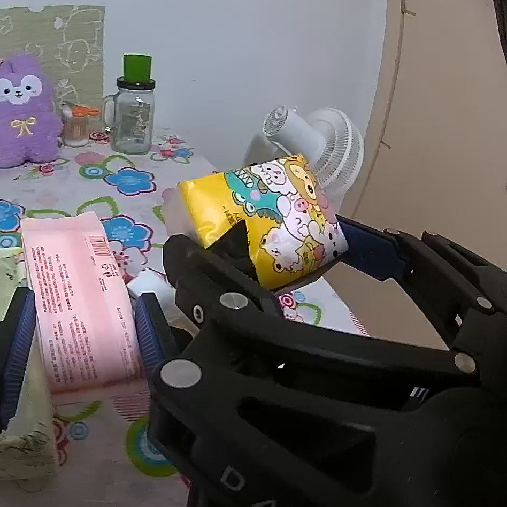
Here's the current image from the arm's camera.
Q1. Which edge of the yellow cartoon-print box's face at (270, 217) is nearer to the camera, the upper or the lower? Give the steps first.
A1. Normal (right, down, forward): [0.53, -0.25, -0.81]
Result: lower

